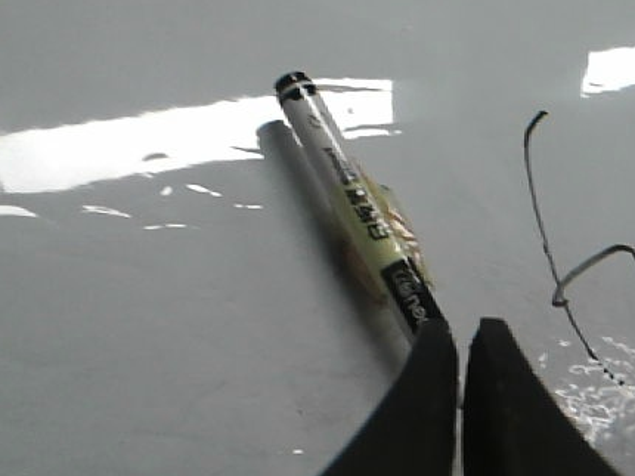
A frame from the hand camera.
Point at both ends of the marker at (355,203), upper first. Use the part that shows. (283,76) and (425,328)
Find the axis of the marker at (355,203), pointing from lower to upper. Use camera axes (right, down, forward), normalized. (-0.46, -0.85, 0.24)
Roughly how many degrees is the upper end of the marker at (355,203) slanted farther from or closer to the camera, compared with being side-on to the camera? Farther by 15 degrees.
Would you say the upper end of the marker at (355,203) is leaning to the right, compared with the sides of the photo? No.
